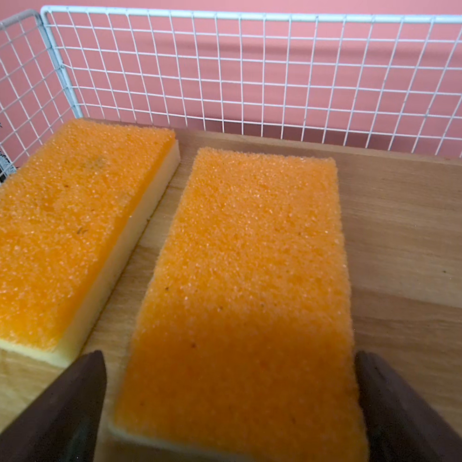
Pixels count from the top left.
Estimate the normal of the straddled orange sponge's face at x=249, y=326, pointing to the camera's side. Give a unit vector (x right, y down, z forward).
x=-0.02, y=-0.65, z=-0.76
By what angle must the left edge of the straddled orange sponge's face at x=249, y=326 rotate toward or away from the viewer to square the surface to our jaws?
turn it toward the viewer by 2 degrees
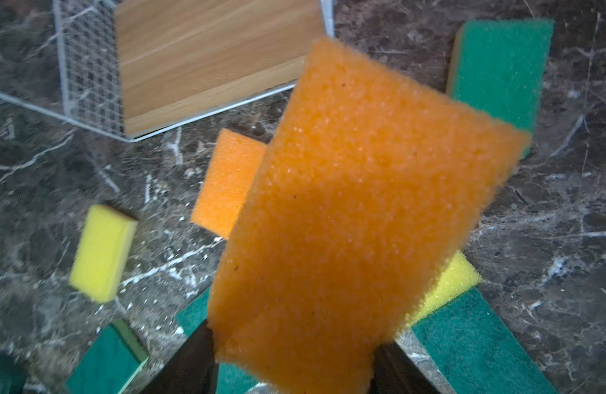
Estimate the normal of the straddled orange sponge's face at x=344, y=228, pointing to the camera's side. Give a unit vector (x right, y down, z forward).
x=-0.09, y=0.07, z=-0.99
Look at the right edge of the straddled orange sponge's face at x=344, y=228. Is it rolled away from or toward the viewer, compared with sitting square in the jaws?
toward
